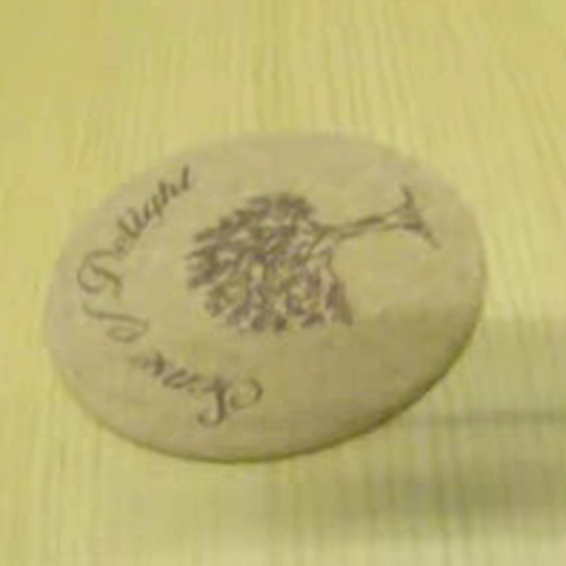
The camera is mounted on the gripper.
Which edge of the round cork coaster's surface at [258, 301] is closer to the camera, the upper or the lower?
the lower edge
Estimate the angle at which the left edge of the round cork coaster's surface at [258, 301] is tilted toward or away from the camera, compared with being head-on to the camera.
11° away from the camera
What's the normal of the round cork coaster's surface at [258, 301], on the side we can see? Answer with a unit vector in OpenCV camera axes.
(-0.12, -0.63, -0.77)
